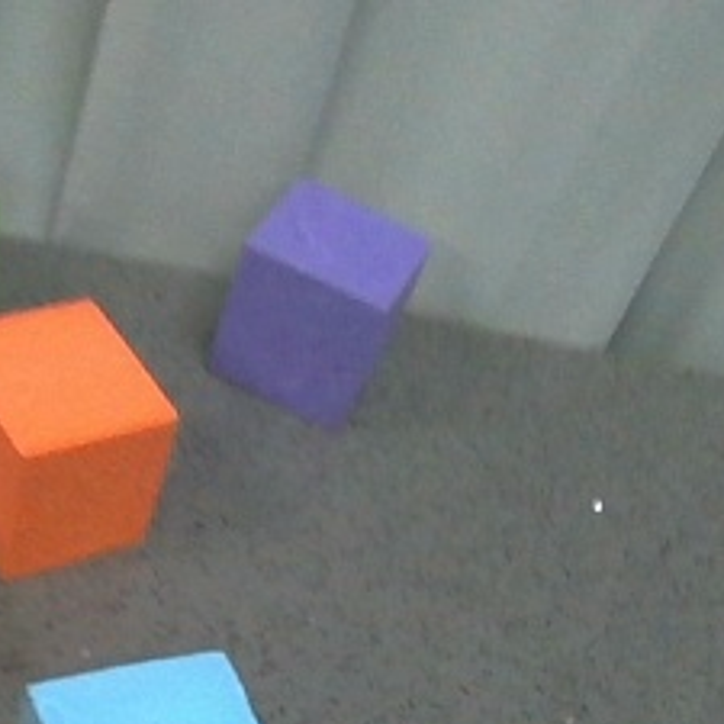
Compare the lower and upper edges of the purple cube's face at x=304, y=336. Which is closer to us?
upper
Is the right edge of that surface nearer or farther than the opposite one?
nearer
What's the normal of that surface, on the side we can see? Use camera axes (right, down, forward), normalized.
x=-0.33, y=0.48, z=-0.81
